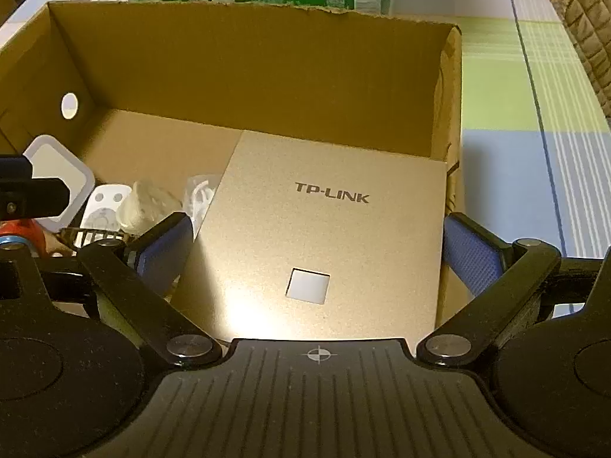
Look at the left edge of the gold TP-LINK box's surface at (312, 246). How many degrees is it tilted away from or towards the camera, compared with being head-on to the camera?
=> away by 1 degree
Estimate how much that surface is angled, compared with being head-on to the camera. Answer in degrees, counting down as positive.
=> -24
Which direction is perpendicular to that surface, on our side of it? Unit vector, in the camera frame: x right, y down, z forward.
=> (-0.03, -0.44, -0.90)
